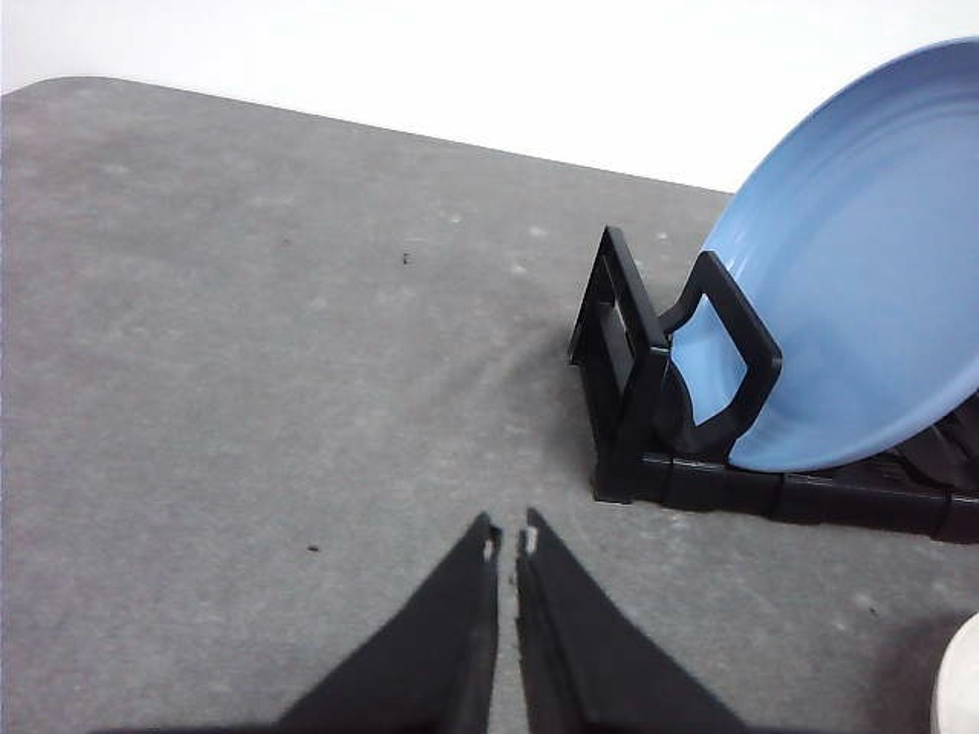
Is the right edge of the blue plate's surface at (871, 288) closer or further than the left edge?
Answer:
closer
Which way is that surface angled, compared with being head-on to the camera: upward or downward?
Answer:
up
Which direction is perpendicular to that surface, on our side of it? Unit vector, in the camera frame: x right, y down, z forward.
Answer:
(-0.88, -0.39, -0.27)
